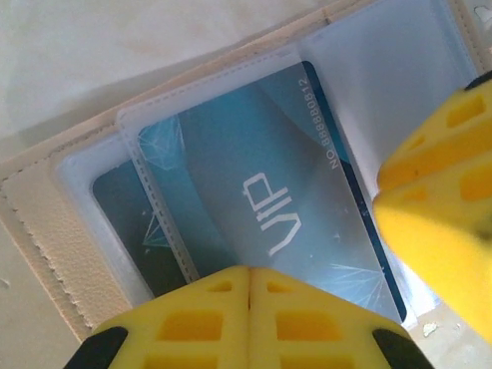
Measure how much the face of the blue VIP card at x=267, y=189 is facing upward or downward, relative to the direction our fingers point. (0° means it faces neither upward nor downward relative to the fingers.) up by 31°
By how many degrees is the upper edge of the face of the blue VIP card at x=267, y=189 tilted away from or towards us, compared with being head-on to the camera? towards by 1°
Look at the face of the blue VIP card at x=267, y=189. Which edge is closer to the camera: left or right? left
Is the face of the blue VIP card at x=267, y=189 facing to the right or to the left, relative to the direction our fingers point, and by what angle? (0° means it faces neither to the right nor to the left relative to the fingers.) right by 28°
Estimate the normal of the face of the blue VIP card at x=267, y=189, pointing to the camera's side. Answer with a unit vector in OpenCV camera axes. x=0.40, y=0.01, z=-0.91
